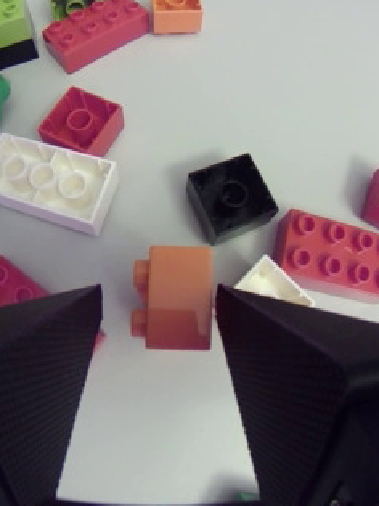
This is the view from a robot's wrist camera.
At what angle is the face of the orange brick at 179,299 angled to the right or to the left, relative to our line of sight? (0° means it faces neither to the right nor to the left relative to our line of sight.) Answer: 5° right
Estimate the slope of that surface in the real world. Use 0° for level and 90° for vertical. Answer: 4°
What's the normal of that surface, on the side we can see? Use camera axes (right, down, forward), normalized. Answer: [0.11, -0.18, -0.98]
